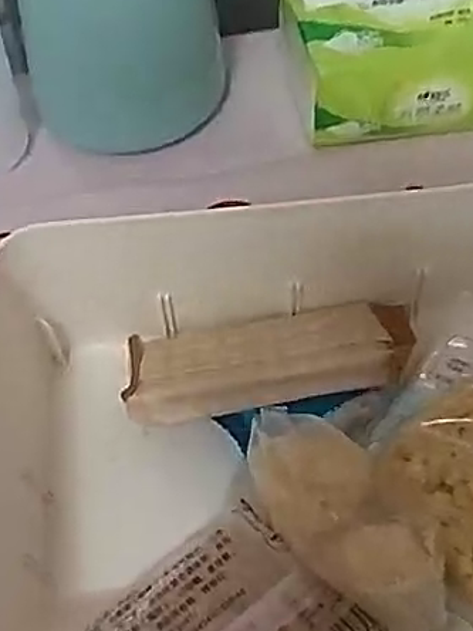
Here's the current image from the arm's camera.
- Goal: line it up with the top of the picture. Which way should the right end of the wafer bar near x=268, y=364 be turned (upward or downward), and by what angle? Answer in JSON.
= {"turn": "down", "degrees": 12}
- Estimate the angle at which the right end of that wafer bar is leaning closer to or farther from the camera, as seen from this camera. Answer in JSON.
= {"direction": "farther", "degrees": 3}
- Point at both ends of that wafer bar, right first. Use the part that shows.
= x=414, y=332 and x=122, y=393
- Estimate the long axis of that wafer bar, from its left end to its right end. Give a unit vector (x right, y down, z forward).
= x=0.98, y=-0.20, z=0.02
